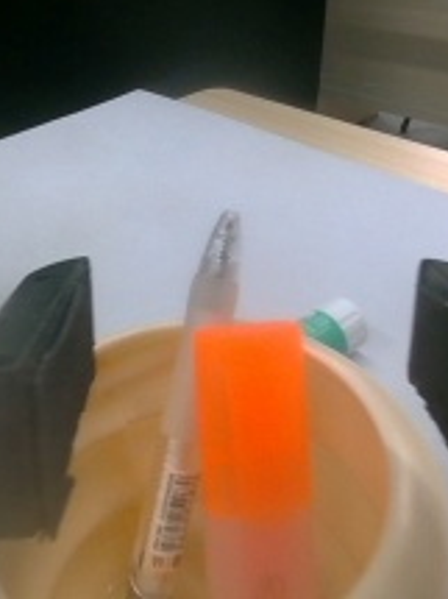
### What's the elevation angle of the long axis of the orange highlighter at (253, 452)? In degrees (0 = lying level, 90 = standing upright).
54 deg

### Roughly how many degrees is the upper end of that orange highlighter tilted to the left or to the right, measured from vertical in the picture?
Left by 2 deg

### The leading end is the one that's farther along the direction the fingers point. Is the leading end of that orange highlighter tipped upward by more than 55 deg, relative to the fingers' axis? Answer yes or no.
Yes

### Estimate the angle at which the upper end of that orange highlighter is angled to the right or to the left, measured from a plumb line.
Right by 1 deg

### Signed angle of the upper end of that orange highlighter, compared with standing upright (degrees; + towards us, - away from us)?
-36

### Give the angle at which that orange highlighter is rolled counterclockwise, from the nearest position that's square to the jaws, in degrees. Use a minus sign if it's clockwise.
2

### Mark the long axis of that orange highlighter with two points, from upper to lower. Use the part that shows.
(250, 322) and (258, 598)

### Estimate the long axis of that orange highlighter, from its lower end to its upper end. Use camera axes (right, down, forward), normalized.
(-0.03, -1.00, -0.04)

